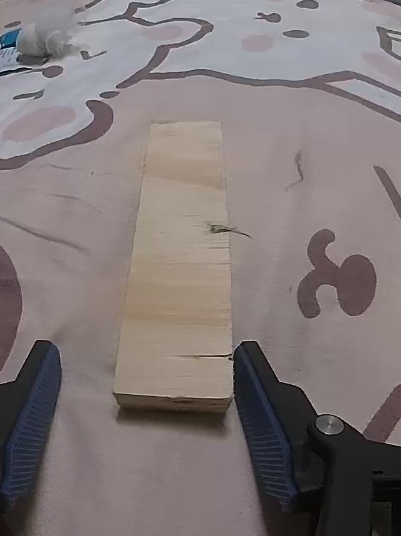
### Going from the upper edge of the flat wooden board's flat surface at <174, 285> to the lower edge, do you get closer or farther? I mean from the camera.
closer

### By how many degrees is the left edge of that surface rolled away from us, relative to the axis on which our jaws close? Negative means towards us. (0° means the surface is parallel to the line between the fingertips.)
6

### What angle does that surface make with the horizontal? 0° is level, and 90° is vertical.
4°

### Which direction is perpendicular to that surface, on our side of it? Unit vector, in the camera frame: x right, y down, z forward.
x=0.01, y=-0.60, z=-0.80

